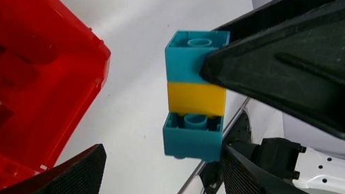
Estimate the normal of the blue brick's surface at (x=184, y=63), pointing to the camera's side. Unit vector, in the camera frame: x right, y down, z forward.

(-0.18, 0.42, -0.89)

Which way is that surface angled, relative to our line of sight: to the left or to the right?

Left.

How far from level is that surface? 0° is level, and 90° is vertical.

63 deg.

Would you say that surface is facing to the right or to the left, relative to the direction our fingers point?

Left.

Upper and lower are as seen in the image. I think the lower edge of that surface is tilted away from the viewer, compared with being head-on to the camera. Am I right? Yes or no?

Yes.

